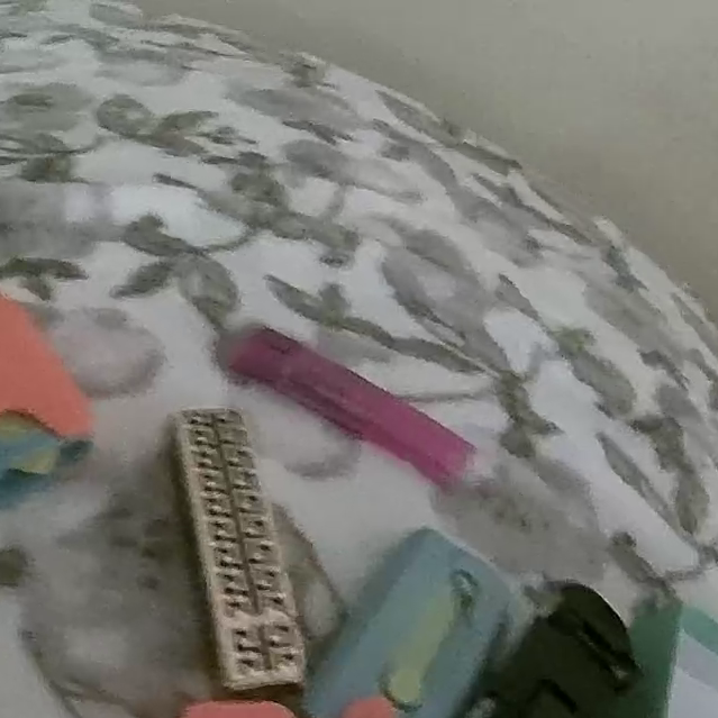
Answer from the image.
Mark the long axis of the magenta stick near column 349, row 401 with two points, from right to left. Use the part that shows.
column 466, row 473 and column 227, row 337

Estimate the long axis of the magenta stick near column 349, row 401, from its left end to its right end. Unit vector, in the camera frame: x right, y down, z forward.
x=0.85, y=0.52, z=0.04

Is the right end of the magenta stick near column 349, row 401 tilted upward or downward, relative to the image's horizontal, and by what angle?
30° down.

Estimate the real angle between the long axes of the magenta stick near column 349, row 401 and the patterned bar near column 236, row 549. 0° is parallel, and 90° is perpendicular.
53°.

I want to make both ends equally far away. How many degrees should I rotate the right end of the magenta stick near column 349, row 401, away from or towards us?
Turn it 3° towards us.

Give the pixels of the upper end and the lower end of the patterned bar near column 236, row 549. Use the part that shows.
column 201, row 405 and column 272, row 694

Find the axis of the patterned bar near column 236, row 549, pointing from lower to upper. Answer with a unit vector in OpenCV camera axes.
x=-0.27, y=-0.75, z=0.60

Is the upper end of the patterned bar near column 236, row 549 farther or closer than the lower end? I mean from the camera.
Farther.

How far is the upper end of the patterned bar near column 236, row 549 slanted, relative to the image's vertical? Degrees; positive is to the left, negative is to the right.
14

